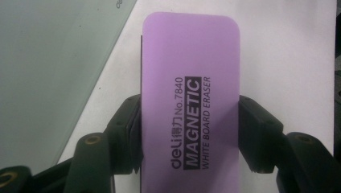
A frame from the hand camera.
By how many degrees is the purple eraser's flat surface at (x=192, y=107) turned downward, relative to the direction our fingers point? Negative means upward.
-18

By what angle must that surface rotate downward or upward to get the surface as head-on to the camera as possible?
Turn it up by 3 deg

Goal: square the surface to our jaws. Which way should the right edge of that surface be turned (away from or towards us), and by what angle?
Turn it towards us by 6 deg

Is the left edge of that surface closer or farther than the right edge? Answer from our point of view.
Closer

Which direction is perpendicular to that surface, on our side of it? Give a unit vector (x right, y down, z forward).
(0.11, -0.01, -0.99)

